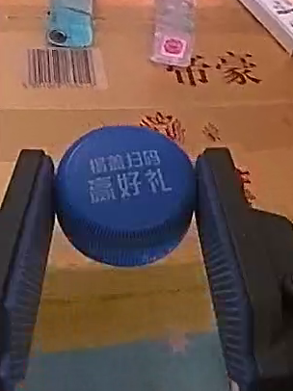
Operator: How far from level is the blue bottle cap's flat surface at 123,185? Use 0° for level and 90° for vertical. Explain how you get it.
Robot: Normal (right, down, forward): (0.10, -0.39, -0.92)
Up: (0.16, -0.51, -0.84)
Result: 9°
